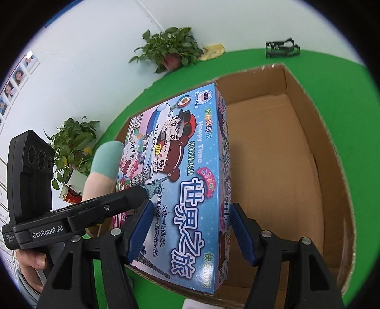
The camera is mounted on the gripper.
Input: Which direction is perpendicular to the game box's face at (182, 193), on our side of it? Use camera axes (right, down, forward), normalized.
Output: [-0.50, -0.37, -0.78]
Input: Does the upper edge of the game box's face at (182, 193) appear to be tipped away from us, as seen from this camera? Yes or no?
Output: yes
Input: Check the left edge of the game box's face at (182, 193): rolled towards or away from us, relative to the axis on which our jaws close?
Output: away
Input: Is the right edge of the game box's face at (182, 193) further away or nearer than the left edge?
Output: nearer
